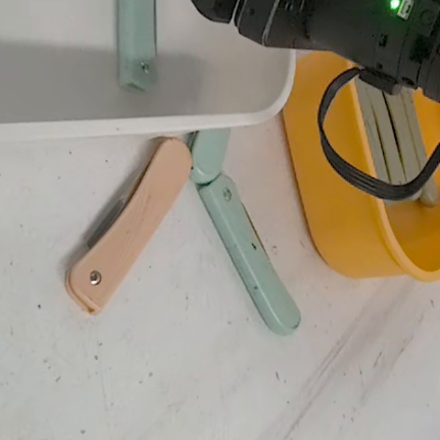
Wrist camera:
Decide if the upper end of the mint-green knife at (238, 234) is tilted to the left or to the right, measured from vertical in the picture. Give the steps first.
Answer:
Ends: upper (190, 135); lower (287, 335)
Result: To the left
